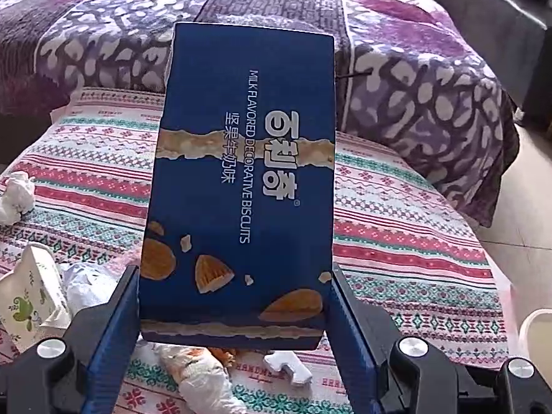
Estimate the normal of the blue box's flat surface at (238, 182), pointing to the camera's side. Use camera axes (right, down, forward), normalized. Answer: [0.15, -0.15, -0.98]
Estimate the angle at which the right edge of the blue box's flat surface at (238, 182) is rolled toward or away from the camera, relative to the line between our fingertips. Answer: away by 1 degree
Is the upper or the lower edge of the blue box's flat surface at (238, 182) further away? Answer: upper
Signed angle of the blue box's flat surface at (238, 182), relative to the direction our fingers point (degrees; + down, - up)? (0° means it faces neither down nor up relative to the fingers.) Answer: -28
